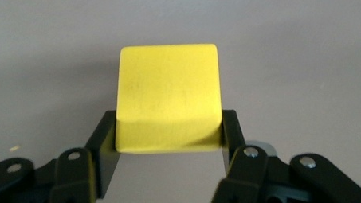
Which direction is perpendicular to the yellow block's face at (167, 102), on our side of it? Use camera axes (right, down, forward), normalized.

x=-0.05, y=-0.10, z=-0.99

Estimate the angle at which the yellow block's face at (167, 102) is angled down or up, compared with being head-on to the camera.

Up by 6°

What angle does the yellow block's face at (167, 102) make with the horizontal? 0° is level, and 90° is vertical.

23°

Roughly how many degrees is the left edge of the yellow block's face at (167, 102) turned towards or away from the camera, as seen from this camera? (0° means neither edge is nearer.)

Away from the camera by 5°

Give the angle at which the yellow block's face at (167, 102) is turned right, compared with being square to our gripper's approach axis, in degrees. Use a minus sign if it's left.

-1

